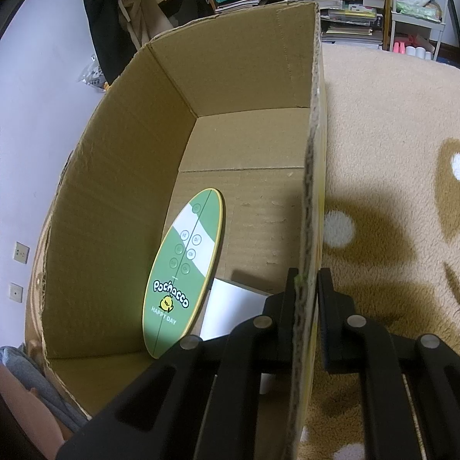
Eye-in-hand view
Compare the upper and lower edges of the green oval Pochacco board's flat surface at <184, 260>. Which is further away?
upper
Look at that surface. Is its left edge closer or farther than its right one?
farther
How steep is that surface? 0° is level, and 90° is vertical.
2 deg
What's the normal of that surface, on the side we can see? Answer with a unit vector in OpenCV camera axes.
(-0.42, -0.35, -0.84)
